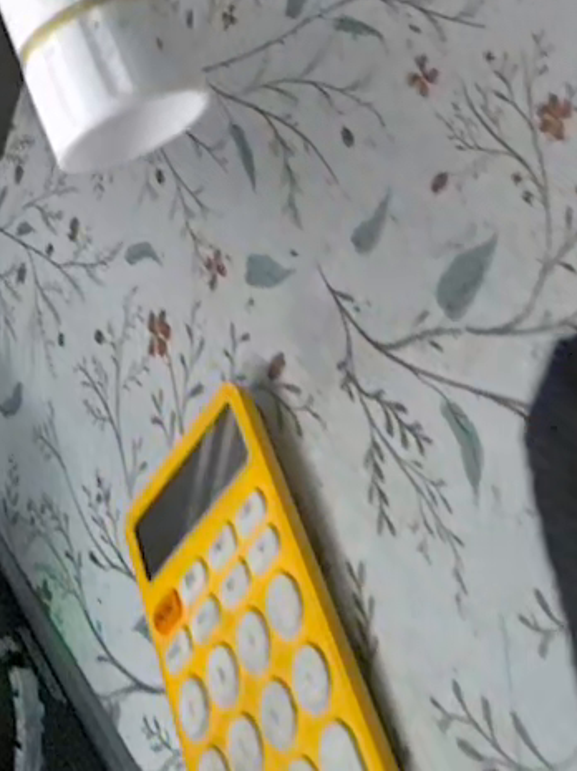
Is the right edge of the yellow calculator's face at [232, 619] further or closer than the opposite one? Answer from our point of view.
closer
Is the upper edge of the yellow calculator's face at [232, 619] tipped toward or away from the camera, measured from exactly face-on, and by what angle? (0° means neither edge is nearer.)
away by 1°
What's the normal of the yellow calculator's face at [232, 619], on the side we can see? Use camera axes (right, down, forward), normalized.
(-0.75, -0.08, -0.65)
